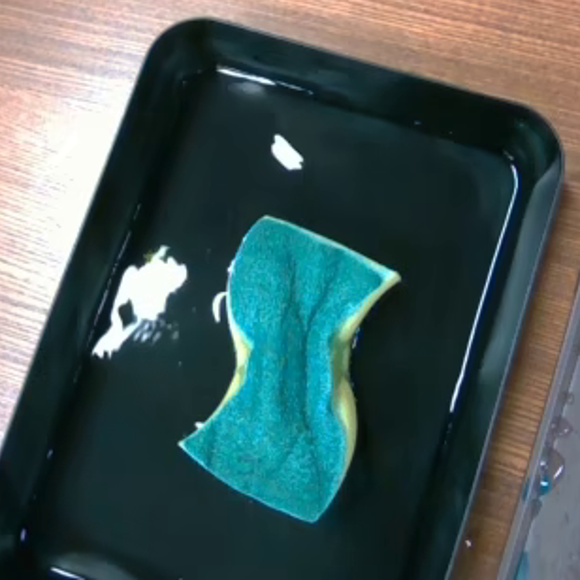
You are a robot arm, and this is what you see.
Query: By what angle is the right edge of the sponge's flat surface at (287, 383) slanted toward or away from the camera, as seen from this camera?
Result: 2° toward the camera.
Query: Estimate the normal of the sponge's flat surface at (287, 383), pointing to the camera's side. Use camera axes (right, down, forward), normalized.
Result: x=-0.03, y=-0.05, z=-1.00
